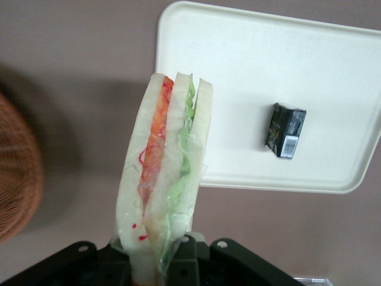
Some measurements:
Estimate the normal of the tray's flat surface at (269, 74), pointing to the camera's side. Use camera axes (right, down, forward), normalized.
[0.07, 0.31, -0.95]
